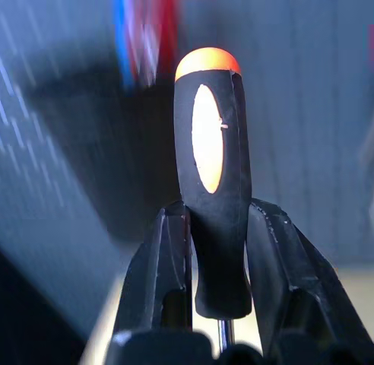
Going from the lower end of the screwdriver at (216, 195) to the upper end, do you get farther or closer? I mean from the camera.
Closer
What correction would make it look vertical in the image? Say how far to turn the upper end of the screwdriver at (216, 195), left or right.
Turn it right by 5°
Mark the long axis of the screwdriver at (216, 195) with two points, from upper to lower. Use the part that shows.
(203, 48) and (228, 349)
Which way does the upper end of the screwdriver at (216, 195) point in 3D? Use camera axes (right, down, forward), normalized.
[-0.10, -0.98, -0.16]
